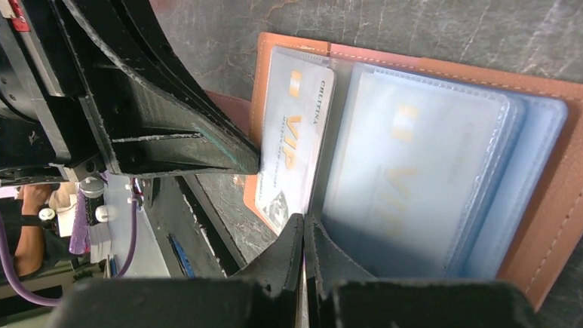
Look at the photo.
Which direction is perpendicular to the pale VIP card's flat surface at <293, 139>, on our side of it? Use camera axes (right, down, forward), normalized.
(-0.84, 0.04, -0.54)
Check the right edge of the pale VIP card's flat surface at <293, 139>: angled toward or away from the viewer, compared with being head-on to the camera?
Toward
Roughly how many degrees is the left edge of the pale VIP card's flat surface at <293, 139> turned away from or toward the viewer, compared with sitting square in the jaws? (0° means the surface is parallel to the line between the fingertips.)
54 deg away
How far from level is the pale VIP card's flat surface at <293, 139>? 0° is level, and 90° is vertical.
3 deg
